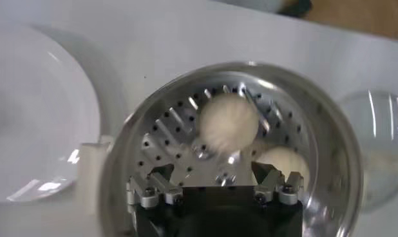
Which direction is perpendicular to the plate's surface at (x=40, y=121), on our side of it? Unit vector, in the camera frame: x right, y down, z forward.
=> (0.06, 0.17, -0.98)
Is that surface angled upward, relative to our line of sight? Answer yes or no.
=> no
